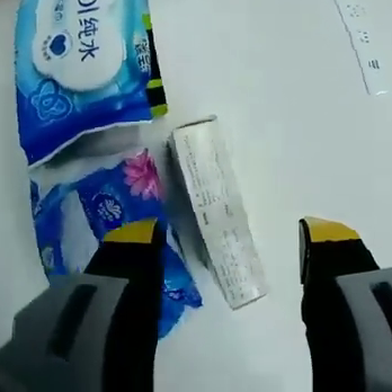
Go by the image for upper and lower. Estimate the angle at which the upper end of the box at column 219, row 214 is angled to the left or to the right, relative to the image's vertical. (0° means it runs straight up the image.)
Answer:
17 deg left
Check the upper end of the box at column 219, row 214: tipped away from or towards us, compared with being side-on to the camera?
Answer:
towards
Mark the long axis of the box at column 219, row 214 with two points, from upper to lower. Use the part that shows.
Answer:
column 193, row 122 and column 249, row 304
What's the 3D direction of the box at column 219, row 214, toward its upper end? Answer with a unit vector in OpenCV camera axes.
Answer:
x=-0.27, y=-0.95, z=-0.18
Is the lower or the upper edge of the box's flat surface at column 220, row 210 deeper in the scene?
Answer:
lower
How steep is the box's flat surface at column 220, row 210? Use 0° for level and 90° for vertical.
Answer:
2 deg
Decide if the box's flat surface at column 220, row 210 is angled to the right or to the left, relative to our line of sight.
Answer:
right
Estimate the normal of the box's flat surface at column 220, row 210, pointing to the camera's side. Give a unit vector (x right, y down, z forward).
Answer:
x=0.21, y=0.12, z=-0.97
